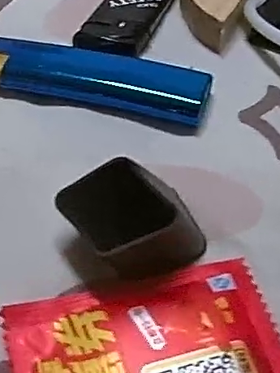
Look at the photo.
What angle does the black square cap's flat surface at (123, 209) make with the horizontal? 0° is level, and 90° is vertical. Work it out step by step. Normal (right, down, forward): (-0.27, -0.33, -0.91)
Up: (0.03, -0.63, -0.78)
Result: 25°.
